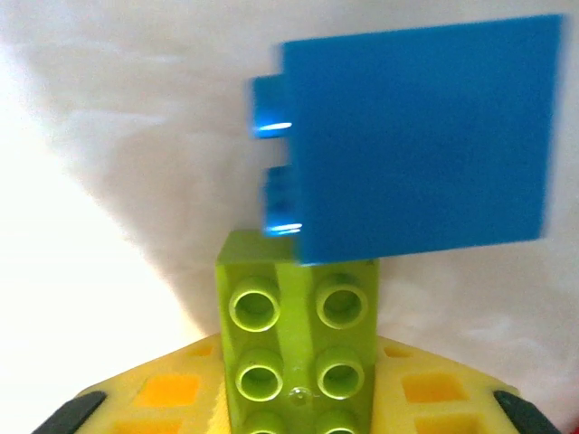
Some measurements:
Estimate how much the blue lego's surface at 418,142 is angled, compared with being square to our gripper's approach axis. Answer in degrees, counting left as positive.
-2
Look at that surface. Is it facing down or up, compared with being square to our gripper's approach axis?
up
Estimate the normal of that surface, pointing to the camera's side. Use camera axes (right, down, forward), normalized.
x=0.04, y=0.23, z=-0.97
